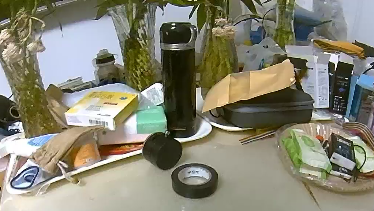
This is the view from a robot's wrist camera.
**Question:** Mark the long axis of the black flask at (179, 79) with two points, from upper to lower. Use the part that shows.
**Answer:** (176, 22) and (182, 138)

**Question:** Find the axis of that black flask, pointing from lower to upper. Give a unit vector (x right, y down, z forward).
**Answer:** [-0.03, -0.94, -0.33]

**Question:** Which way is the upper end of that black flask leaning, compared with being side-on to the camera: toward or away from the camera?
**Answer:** toward

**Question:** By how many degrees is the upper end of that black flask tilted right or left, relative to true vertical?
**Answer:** 1 deg right

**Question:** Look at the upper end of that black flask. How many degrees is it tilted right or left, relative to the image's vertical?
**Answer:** 3 deg left

